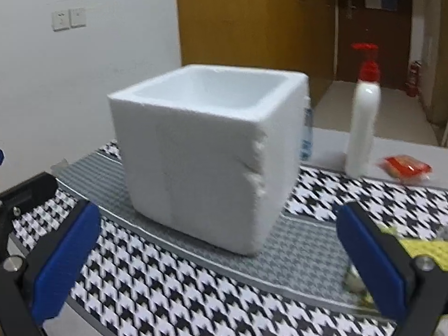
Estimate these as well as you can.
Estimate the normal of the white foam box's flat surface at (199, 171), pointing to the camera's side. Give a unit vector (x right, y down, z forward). x=-0.45, y=0.48, z=-0.75
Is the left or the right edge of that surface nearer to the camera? Right
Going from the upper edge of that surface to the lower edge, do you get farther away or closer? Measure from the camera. Farther away
